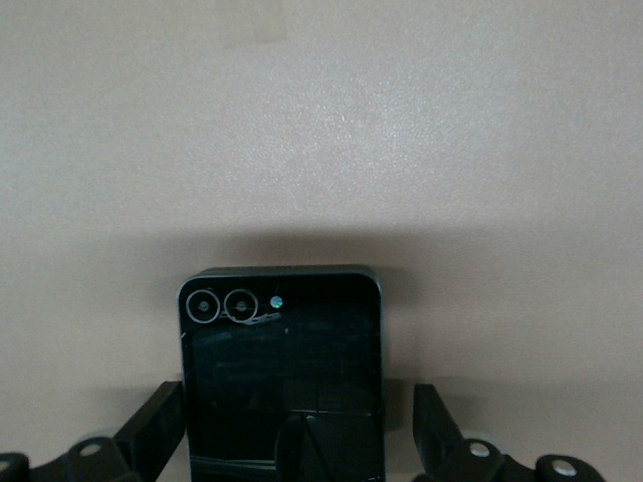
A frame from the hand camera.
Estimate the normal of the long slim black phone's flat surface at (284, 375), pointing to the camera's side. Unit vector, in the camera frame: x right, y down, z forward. [-0.06, 0.06, -1.00]
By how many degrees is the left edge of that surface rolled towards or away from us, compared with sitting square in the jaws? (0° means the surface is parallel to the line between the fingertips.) away by 3 deg
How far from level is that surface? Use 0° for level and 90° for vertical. 2 deg
